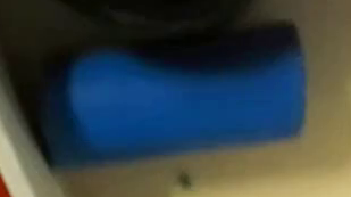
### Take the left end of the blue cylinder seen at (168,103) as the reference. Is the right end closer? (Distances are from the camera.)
Nope.

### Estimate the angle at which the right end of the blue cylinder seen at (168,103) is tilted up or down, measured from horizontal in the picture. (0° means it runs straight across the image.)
9° up.

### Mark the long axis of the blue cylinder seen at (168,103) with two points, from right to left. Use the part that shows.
(306,80) and (40,124)

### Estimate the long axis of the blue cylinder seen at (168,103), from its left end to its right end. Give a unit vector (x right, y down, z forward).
(0.98, -0.13, 0.15)

